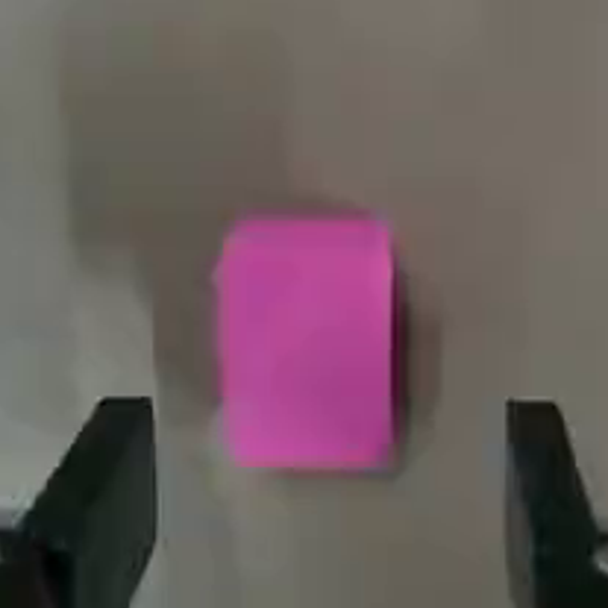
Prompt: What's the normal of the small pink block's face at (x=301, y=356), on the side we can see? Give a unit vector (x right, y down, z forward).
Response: [-0.07, 0.35, -0.93]

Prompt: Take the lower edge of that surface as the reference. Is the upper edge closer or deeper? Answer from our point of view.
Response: Closer.

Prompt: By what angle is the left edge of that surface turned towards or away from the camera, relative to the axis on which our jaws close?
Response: 1° towards.

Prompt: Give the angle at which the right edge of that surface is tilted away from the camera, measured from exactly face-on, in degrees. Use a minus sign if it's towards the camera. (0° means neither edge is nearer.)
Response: -4

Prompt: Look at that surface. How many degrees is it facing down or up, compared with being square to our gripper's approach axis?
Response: 2° down.

